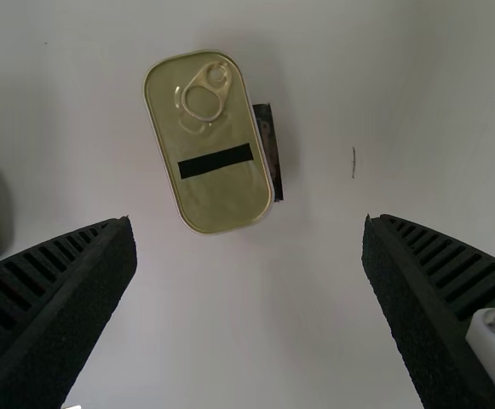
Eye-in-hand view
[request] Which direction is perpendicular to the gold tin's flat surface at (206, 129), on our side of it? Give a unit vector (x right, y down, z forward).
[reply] (0.08, 0.17, -0.98)
